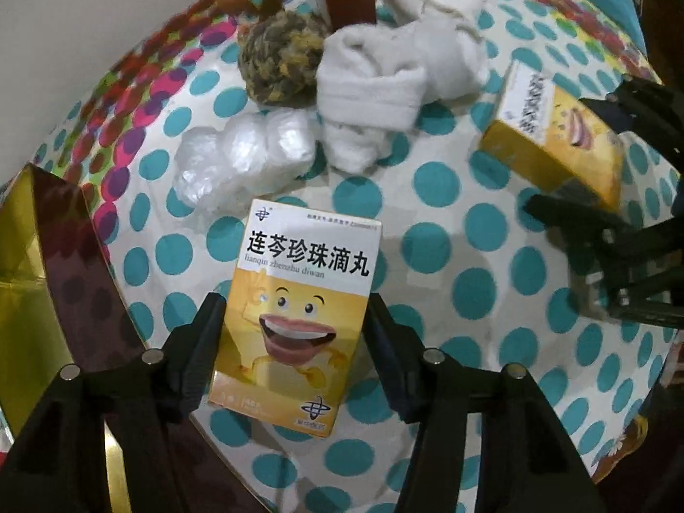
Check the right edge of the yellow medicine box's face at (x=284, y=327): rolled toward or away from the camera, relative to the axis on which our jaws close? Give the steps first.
Normal (right, down, forward): [-0.01, -0.12, -0.99]
Line between the fingertips: [0.98, -0.01, 0.18]
Result: toward the camera
